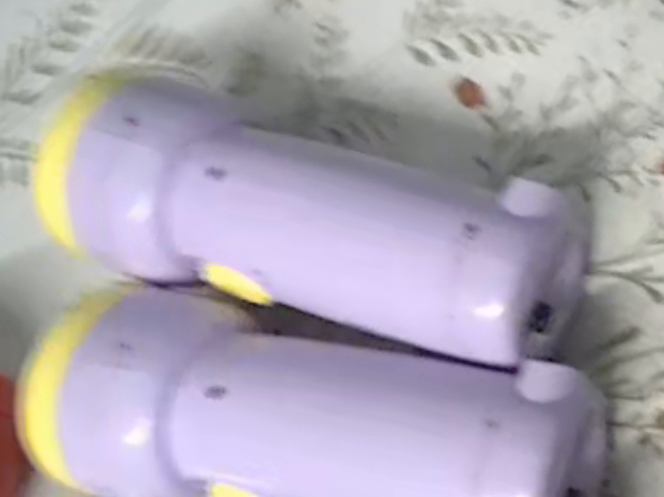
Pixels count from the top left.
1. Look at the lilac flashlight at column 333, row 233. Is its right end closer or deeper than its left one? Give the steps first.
Ends: right column 577, row 303; left column 41, row 150
Axis, left to right (right, down, forward): [0.77, 0.23, -0.59]
Result: Closer
